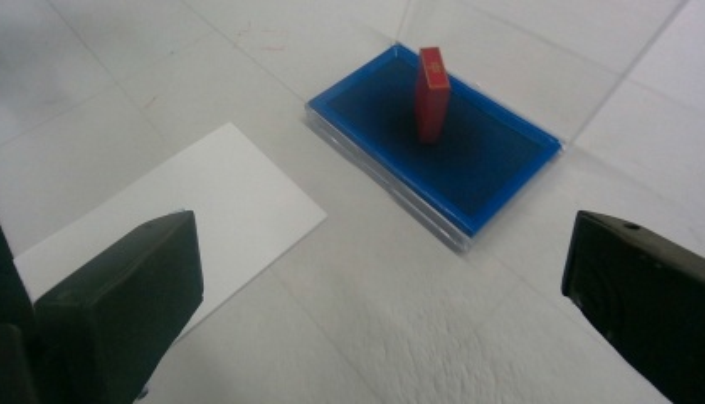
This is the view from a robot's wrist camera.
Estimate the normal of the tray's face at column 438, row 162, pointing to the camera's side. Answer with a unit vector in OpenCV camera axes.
(-0.04, -0.51, -0.86)

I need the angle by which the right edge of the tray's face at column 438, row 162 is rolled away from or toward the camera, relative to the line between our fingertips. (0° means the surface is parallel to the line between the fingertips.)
toward the camera by 4 degrees

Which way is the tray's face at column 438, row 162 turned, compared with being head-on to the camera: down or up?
up

